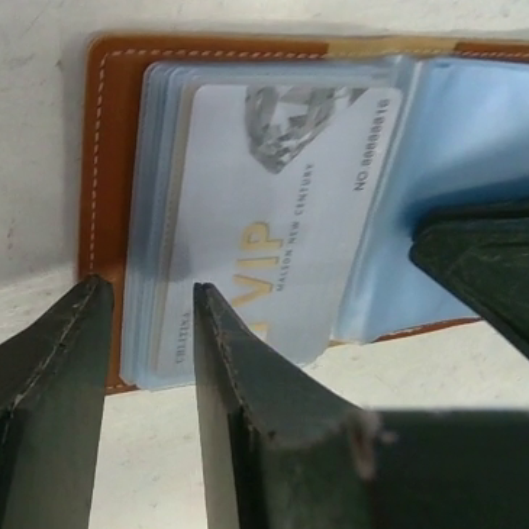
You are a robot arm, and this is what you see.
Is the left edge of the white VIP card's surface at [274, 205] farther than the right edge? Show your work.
Normal (right, down, forward): x=0.41, y=0.55, z=-0.73
Result: No

